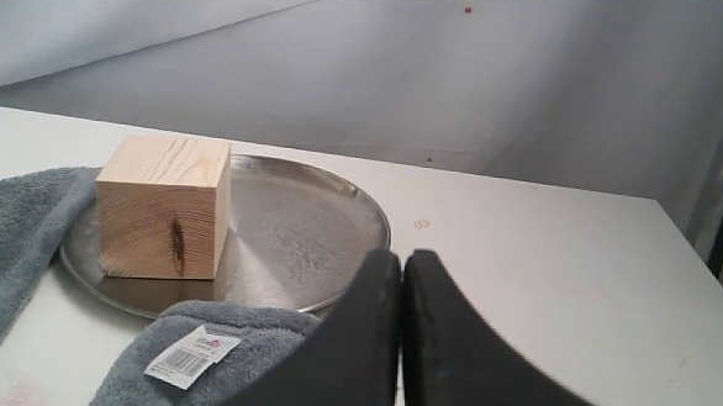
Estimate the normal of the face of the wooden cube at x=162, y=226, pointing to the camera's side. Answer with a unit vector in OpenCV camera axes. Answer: (0.10, 0.47, -0.88)
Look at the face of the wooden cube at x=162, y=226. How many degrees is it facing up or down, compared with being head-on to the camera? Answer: 30° down
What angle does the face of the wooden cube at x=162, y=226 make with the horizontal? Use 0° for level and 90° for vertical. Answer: 89°
